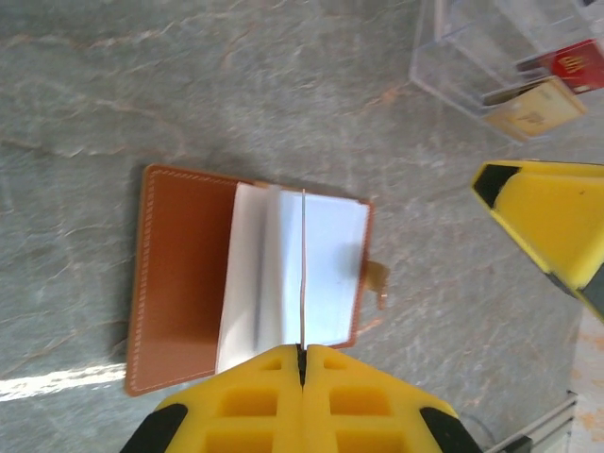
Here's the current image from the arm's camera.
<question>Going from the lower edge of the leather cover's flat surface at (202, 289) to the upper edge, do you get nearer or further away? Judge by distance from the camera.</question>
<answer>nearer</answer>
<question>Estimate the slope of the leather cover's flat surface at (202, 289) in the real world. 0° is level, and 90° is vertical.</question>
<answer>1°</answer>
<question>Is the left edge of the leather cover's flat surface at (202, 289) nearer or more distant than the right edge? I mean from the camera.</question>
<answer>nearer</answer>
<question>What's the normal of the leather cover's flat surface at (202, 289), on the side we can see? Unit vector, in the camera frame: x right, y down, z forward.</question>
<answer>x=0.62, y=0.15, z=-0.77</answer>
